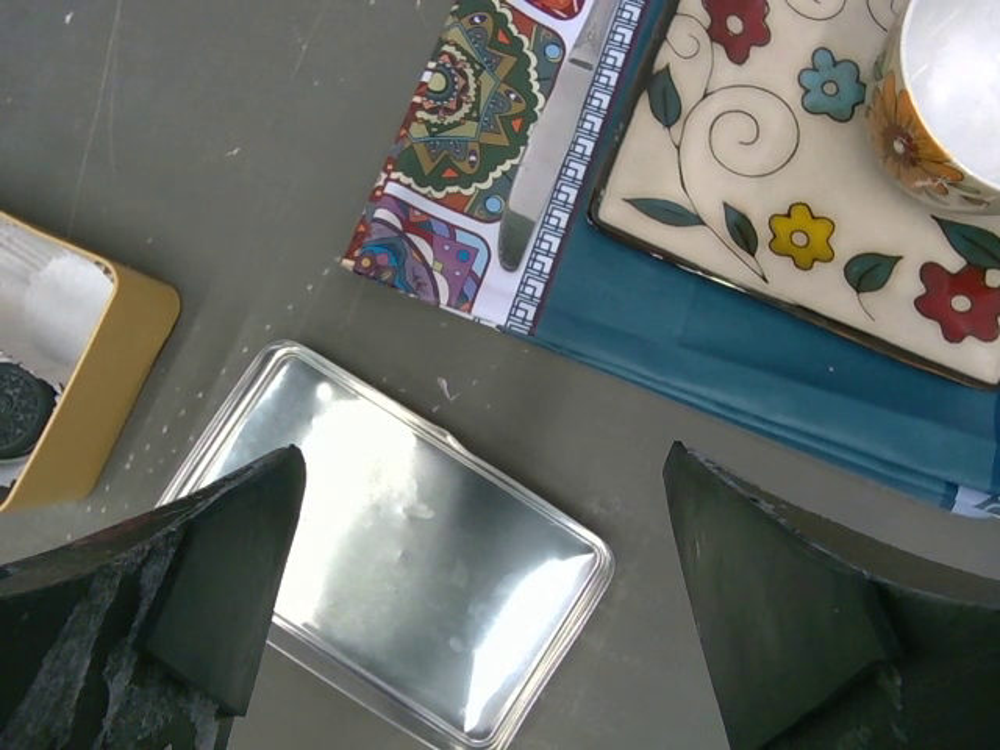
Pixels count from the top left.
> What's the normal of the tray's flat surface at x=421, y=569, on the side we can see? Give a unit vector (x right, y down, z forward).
[0.00, -0.09, -1.00]
